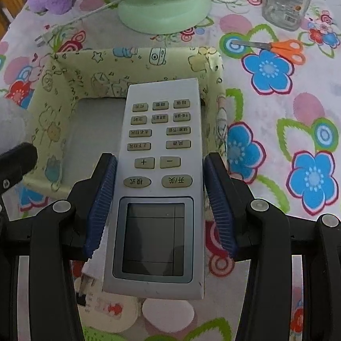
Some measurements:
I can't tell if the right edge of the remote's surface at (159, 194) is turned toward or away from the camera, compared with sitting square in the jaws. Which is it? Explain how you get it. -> Normal (right, down, forward): [-0.19, -0.28, -0.94]
Line between the fingertips: [1.00, 0.00, 0.05]
Result: Toward
